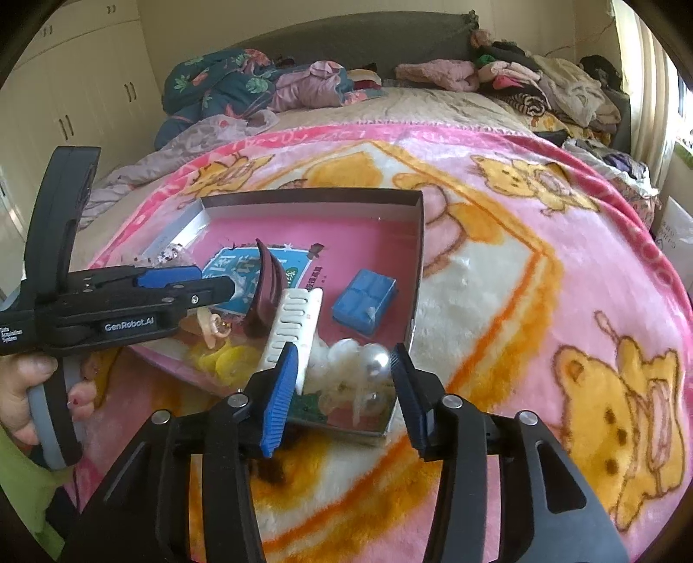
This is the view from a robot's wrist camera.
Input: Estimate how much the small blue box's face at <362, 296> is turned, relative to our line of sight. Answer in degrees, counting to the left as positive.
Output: 6
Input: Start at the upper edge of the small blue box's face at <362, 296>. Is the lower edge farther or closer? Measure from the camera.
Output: Closer.
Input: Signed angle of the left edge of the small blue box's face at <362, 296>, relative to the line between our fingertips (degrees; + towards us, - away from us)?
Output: -8
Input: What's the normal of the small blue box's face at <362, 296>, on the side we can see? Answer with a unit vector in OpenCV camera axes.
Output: (-0.13, -0.63, -0.76)
